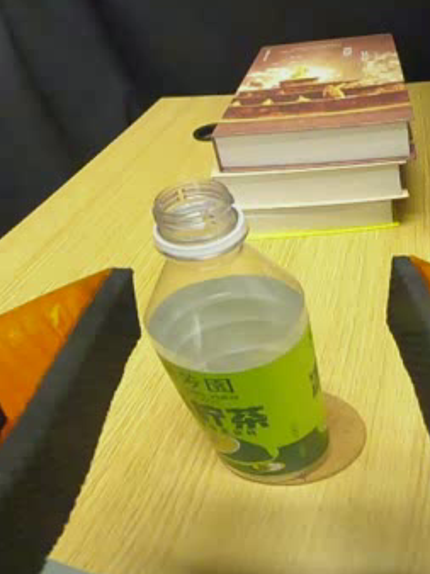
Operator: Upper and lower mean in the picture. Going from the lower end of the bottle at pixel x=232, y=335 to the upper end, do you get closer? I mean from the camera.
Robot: yep
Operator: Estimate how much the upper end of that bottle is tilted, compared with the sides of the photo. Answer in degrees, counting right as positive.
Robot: -21
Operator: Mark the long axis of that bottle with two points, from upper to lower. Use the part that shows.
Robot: x=180, y=185 and x=294, y=477
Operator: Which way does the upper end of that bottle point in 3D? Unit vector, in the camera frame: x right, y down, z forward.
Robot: x=-0.24, y=-0.82, z=-0.53
